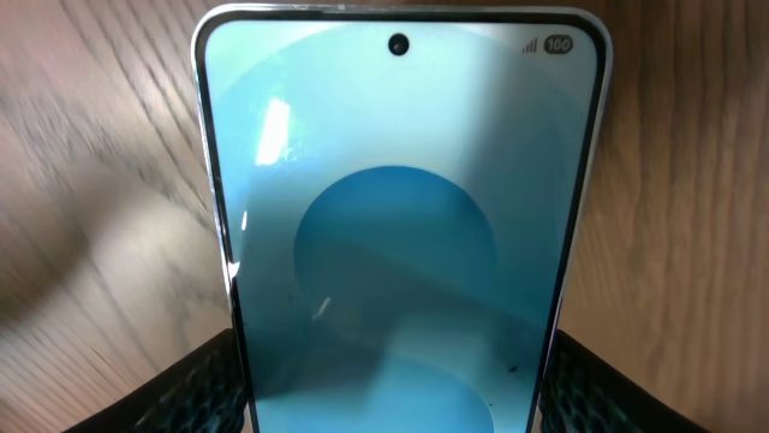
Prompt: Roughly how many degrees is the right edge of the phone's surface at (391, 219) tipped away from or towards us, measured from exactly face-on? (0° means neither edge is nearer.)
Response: 1 degree towards us

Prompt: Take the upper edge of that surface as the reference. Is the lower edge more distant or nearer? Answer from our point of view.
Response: more distant

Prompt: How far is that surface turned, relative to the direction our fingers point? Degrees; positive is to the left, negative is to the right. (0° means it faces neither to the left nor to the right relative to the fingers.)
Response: 2

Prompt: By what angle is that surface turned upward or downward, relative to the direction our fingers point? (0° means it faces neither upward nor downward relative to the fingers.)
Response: 6 degrees upward

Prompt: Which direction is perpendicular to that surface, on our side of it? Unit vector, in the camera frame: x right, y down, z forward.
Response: [-0.04, 0.34, -0.94]

